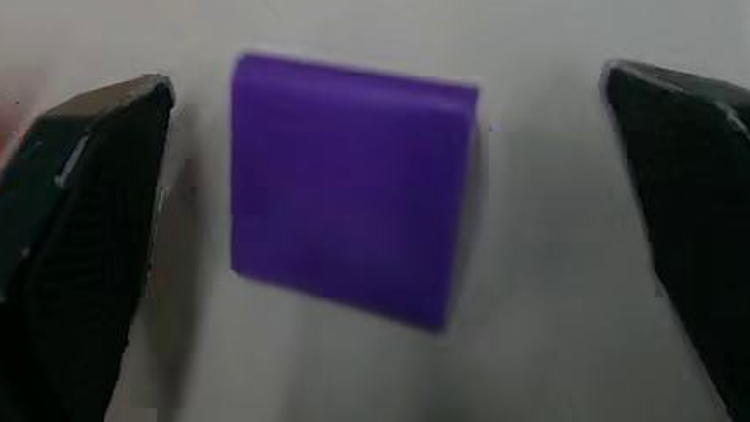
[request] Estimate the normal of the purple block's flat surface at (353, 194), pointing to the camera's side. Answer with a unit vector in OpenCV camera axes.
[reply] (-0.18, 0.49, -0.85)
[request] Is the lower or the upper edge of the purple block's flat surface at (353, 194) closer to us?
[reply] The upper edge.
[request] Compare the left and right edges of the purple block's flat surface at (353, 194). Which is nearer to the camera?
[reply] The right edge.
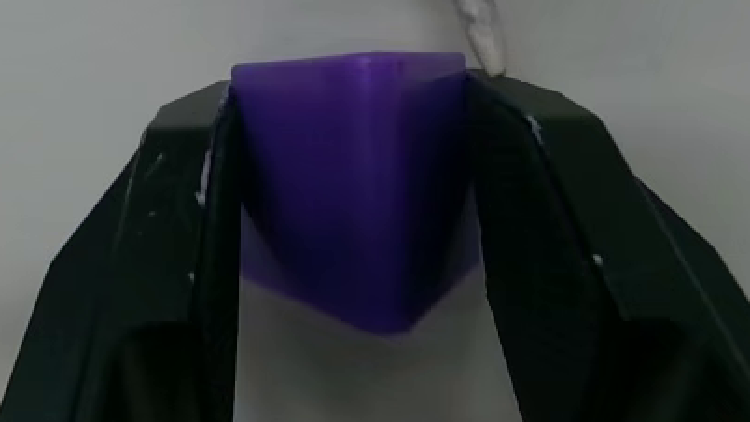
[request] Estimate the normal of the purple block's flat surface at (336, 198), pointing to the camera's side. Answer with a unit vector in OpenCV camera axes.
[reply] (-0.43, 0.24, -0.87)
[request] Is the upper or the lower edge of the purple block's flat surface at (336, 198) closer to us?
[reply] The upper edge.
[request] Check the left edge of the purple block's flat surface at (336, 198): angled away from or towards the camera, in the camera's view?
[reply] Away from the camera.
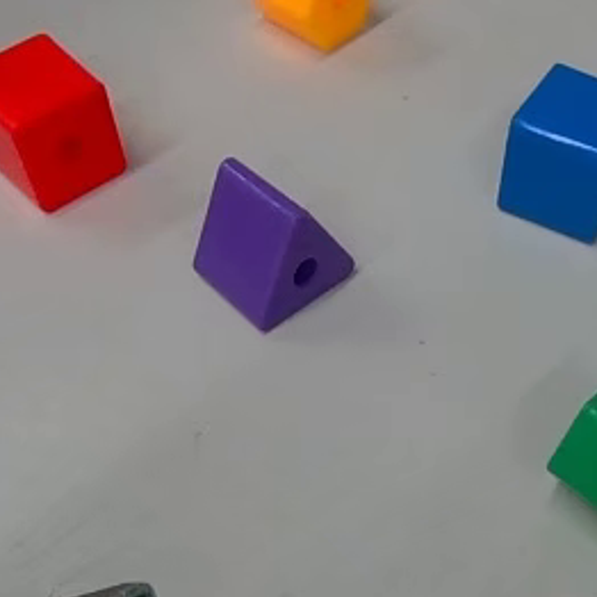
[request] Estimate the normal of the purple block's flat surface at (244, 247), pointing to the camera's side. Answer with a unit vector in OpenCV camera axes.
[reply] (-0.69, 0.15, -0.71)
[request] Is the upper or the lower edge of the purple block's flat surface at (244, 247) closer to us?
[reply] The upper edge.
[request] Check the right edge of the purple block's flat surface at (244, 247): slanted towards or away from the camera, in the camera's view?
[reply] Towards the camera.
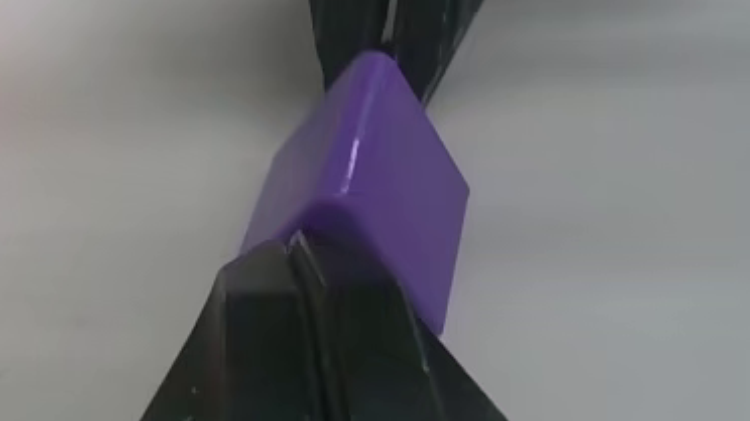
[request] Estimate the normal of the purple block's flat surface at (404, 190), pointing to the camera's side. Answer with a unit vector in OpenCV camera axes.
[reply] (0.86, -0.16, -0.49)
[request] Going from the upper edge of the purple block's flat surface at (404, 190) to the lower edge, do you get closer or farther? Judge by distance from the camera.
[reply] Closer.
